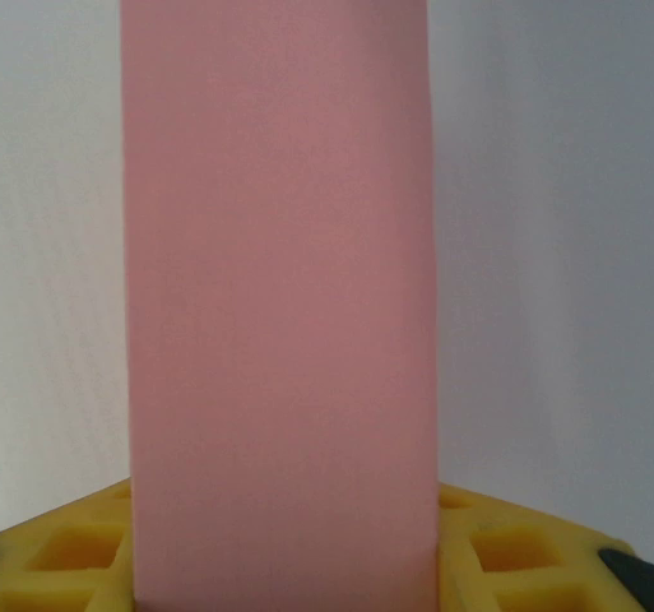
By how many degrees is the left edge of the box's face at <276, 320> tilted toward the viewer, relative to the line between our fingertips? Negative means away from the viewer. 5
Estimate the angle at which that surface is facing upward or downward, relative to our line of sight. down by 2 deg
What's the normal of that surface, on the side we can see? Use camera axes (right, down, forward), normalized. (0.15, 0.01, -0.99)
